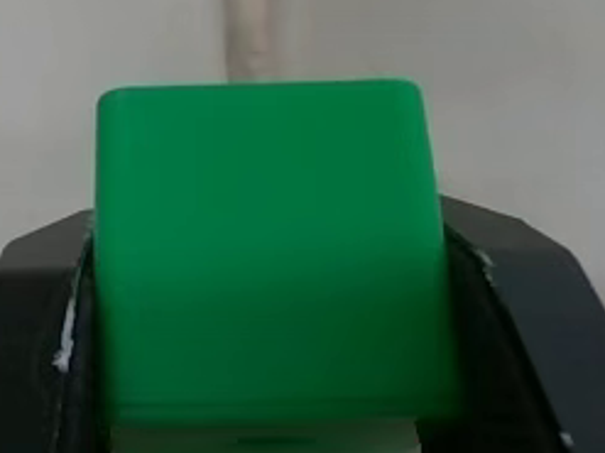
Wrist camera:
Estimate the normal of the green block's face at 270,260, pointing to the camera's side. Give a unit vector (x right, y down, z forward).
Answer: (0.08, -0.31, -0.95)
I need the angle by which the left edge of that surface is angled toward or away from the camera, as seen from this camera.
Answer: 3 deg toward the camera
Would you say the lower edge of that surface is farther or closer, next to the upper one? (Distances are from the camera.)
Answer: closer
